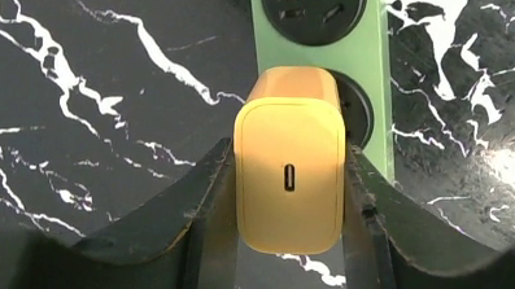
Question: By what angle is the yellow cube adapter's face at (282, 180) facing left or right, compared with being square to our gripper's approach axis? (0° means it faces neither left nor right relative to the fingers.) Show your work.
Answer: Normal (right, down, forward): [-0.12, 0.38, -0.92]
Fingers: [0.06, -0.82, 0.57]
Result: left by 3 deg

